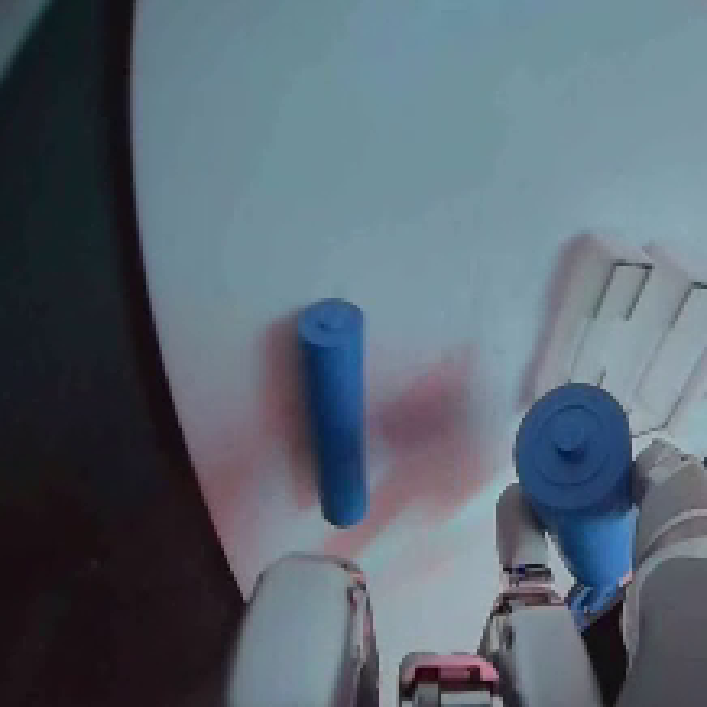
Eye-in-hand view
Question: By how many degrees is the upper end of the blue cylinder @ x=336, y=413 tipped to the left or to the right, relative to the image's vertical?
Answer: 5° to the left

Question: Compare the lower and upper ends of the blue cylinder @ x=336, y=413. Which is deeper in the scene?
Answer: the lower end

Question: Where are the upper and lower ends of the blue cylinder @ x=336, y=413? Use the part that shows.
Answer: x=330, y=299 and x=349, y=524

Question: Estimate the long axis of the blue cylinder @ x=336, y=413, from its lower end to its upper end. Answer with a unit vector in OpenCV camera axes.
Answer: (-0.04, -0.81, -0.58)

